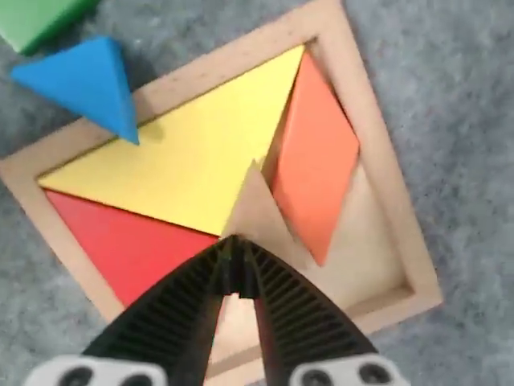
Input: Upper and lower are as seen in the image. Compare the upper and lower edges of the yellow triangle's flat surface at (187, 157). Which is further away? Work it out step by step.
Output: Normal (right, down, forward): [0.04, 0.32, -0.95]
Result: lower
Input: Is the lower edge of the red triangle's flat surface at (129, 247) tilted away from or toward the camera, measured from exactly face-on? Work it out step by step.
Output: Normal (right, down, forward): [0.04, 0.32, -0.95]
Result: away
